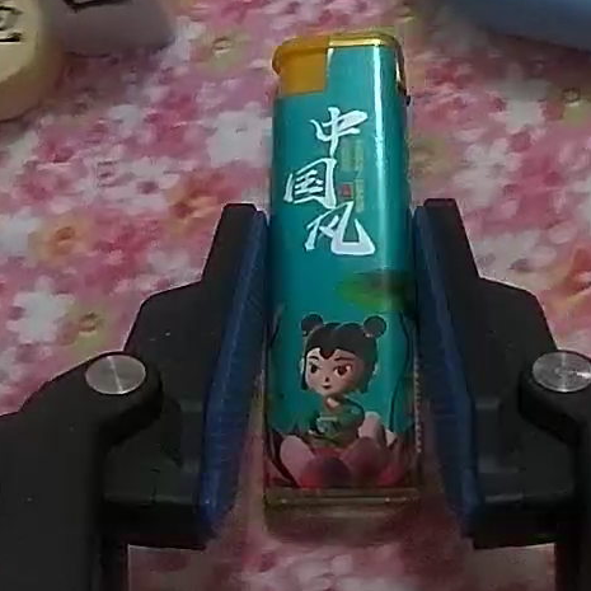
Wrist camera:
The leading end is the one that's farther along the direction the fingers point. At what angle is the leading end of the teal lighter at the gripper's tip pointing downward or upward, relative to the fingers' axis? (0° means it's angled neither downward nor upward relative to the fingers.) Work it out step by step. Ends: upper (x=341, y=31); lower (x=343, y=514)
Axis, lower to upper (right, down, forward): x=0.02, y=-0.97, z=0.25
Fingers: x=0.05, y=-0.57, z=0.82
Result: Upward by 41°.
